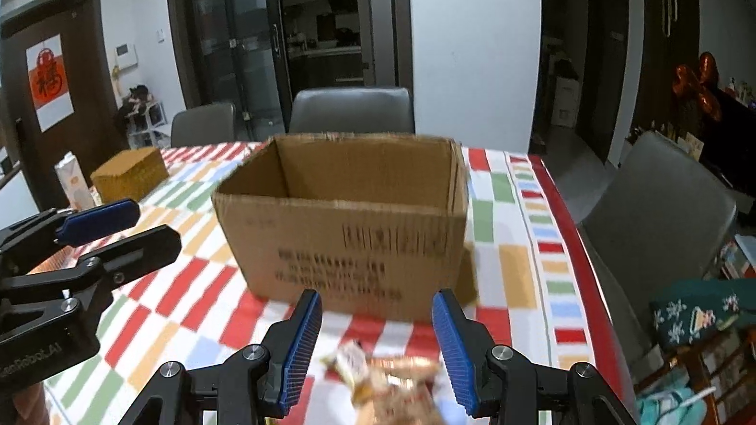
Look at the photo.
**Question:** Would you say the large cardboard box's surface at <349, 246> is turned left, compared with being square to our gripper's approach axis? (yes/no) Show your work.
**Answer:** Normal (right, down, forward): [-0.20, 0.59, -0.78]
Fingers: [-0.01, -0.24, 0.97]
Result: Yes

